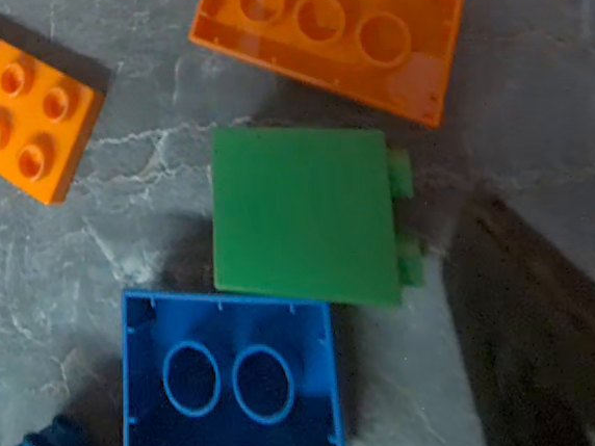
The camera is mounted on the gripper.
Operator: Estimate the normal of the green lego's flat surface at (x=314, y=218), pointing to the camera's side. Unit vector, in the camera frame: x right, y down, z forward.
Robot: (-0.14, 0.03, -0.99)
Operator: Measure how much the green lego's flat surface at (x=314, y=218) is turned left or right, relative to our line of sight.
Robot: Left by 7°.
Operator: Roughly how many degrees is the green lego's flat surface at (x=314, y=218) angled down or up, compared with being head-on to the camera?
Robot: Down by 1°.
